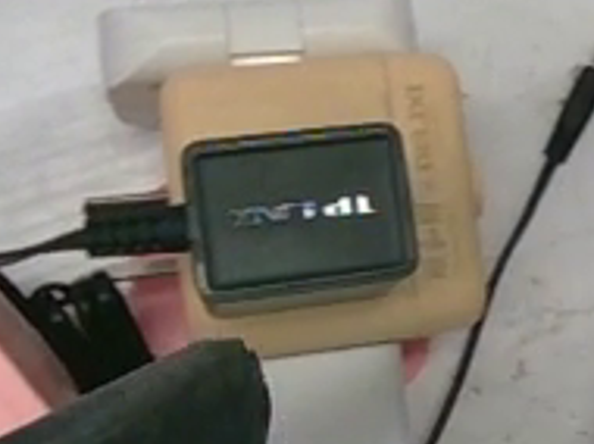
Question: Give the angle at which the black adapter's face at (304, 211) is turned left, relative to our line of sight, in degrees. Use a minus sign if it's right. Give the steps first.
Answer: Normal (right, down, forward): (0.03, -0.13, -0.99)
Result: -2

